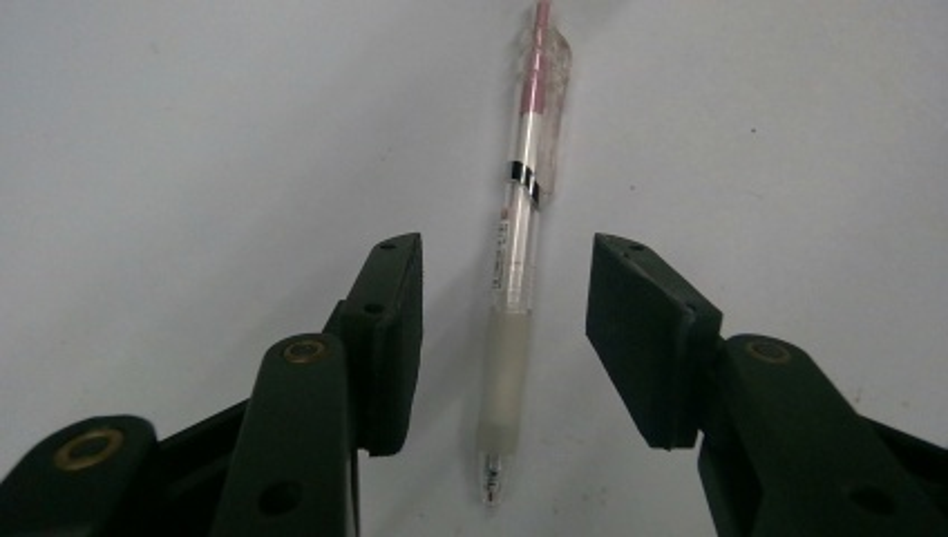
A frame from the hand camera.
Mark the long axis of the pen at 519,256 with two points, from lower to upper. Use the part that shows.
486,502 and 553,1
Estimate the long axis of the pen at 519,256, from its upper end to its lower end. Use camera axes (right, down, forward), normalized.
(-0.14, 0.98, -0.13)
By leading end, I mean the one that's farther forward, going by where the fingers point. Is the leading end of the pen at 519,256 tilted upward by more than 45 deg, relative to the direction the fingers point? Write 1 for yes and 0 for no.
1
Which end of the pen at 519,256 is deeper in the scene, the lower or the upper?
the upper end
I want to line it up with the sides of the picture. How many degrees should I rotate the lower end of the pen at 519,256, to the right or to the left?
turn it to the right by 8 deg
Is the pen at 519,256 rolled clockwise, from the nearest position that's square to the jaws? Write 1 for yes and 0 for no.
1
